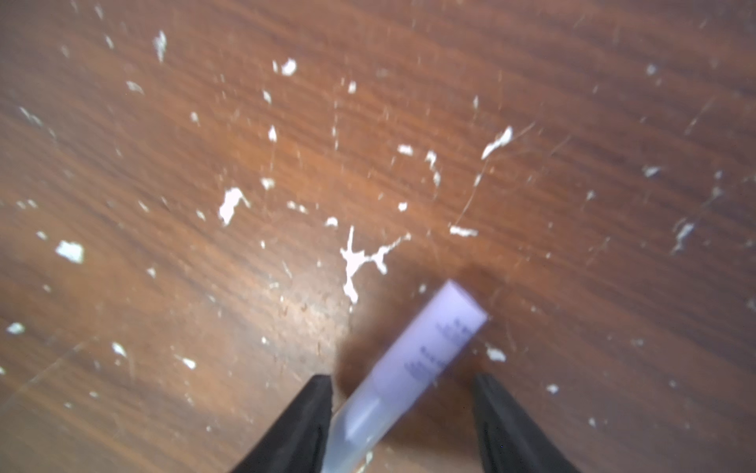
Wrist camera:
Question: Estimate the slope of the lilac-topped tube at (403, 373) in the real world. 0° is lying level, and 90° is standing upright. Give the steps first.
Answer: Ends: lower (322, 471); upper (468, 294)
Axis, upper to lower (right, down, forward): [-0.67, 0.74, 0.01]
Up: [-0.17, 0.01, -0.99]
Result: 7 degrees

